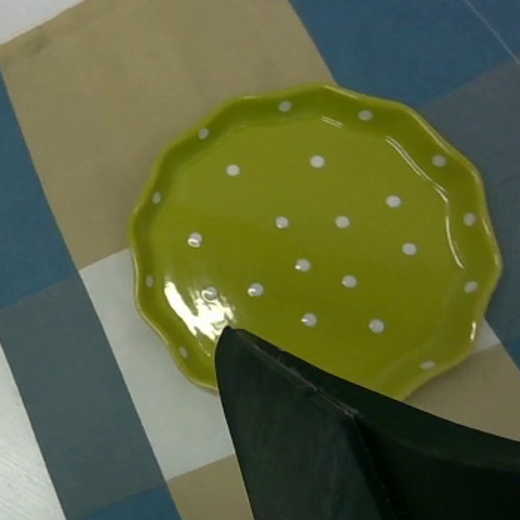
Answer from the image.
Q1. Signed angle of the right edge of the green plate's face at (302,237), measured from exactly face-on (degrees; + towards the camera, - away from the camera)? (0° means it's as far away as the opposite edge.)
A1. -7

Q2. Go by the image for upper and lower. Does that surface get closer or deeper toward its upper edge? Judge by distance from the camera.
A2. Deeper

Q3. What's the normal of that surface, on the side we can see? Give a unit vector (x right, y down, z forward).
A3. (0.06, -0.19, -0.98)

